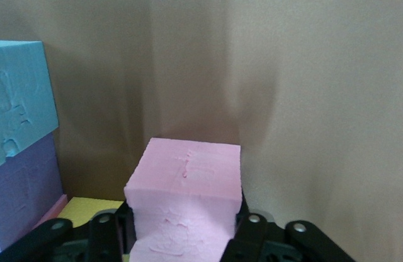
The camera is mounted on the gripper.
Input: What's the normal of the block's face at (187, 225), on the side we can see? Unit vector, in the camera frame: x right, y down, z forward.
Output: (-0.07, 0.38, -0.92)
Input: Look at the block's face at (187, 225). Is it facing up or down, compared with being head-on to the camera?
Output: Down.
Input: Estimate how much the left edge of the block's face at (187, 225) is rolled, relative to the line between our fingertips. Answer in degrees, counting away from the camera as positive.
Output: 4
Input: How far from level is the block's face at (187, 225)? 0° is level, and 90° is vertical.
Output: 2°.
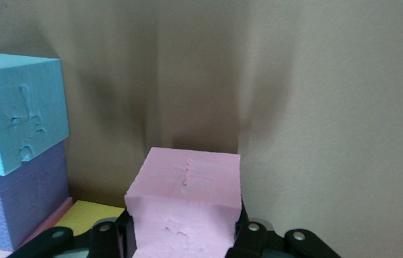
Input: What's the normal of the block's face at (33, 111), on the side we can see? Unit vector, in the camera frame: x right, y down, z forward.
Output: (0.99, 0.10, -0.12)
